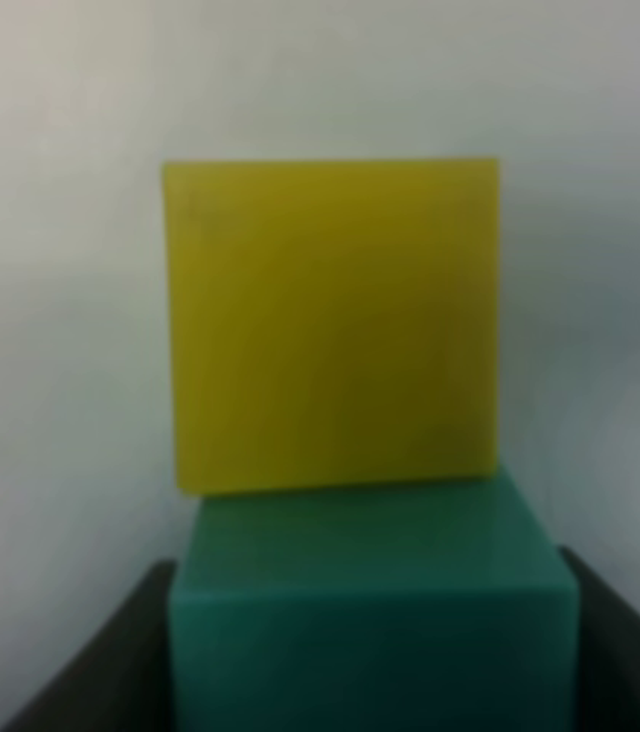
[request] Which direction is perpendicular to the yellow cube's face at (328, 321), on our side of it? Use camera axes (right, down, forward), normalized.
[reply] (0.16, 0.16, -0.97)
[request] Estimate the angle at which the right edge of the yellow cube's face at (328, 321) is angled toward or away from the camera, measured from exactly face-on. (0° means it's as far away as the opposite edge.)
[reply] Away by 10°
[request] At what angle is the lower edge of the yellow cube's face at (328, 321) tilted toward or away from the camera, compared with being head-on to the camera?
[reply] Away by 6°
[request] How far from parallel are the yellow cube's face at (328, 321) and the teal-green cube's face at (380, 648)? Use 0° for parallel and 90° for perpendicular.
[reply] 8°
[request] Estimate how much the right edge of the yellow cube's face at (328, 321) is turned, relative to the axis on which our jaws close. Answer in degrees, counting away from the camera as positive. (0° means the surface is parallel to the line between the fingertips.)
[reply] 7
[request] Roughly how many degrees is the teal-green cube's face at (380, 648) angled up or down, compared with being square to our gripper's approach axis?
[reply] Up by 12°
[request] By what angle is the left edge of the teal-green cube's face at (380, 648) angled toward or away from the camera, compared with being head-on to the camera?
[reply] Toward by 5°
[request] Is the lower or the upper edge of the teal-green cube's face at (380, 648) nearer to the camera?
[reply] Upper
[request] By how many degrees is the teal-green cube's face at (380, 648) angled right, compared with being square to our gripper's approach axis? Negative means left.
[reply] -1
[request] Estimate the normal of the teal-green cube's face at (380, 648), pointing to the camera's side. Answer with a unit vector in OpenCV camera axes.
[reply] (0.02, 0.19, -0.98)
